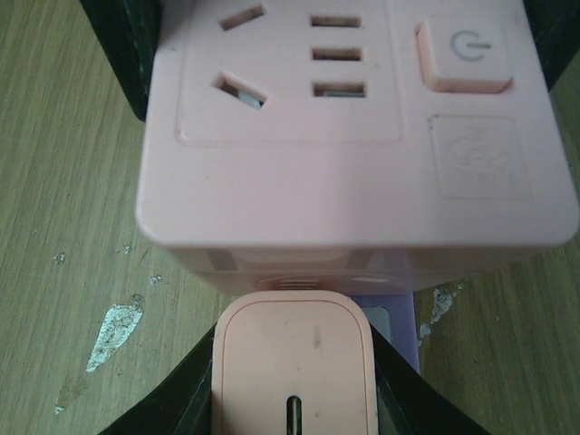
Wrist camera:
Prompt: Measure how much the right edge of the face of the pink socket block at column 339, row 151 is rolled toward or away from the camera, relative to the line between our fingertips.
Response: 3° away from the camera

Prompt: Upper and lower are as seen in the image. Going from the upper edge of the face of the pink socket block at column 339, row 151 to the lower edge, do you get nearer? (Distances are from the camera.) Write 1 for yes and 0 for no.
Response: 1

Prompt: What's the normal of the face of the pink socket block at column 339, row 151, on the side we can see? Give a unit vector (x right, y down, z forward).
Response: (0.03, -0.31, -0.95)

